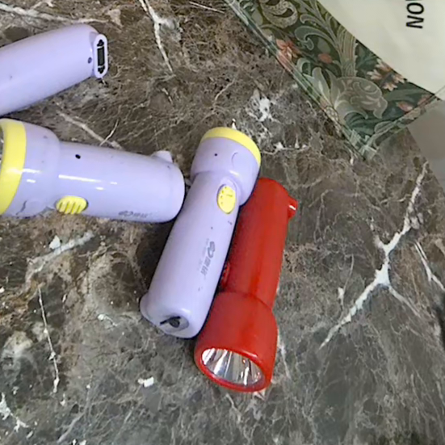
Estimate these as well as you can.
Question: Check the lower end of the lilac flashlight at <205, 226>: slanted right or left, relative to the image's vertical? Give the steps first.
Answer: Ends: lower <168, 333>; upper <237, 130>
Result: Left.

